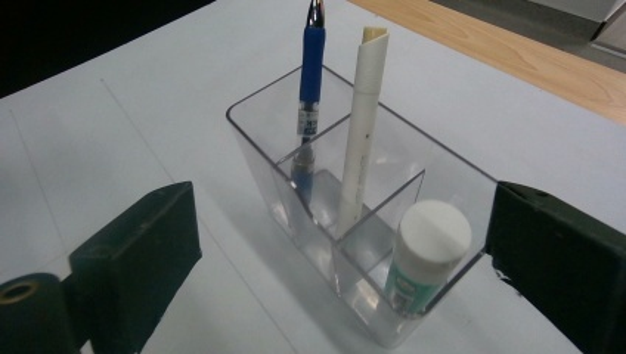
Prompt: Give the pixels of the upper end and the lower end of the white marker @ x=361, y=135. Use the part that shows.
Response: x=375, y=26 and x=347, y=234

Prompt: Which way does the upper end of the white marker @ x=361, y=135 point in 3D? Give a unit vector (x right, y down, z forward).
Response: (0.07, -0.90, -0.43)

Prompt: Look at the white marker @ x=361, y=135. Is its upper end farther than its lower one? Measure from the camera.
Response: no

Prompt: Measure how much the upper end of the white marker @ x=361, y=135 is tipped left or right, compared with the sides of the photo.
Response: 8° right

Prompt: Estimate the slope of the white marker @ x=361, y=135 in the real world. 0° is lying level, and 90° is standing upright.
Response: 59°

